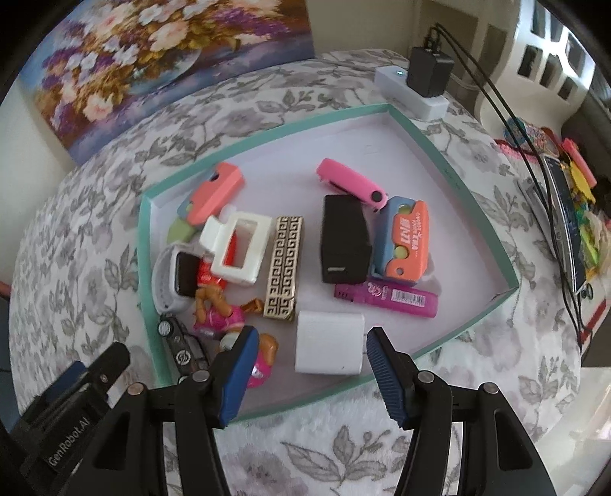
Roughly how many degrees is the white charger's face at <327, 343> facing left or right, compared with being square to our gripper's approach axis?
Left by 5 degrees
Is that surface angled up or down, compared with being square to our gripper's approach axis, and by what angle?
Up by 31 degrees
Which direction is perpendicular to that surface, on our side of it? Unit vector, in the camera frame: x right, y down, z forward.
x=-0.09, y=-0.37, z=-0.93
